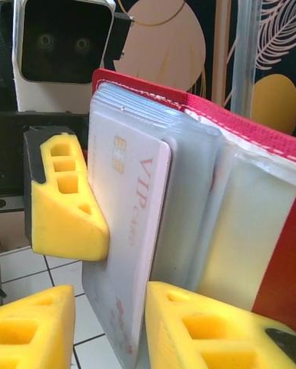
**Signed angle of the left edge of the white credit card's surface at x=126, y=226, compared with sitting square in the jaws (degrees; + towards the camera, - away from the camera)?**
-65

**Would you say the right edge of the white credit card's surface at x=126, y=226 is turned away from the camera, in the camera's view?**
no

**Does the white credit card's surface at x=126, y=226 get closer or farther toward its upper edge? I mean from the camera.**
closer

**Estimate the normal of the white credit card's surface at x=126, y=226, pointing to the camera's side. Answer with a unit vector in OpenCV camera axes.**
(-0.84, 0.09, -0.53)

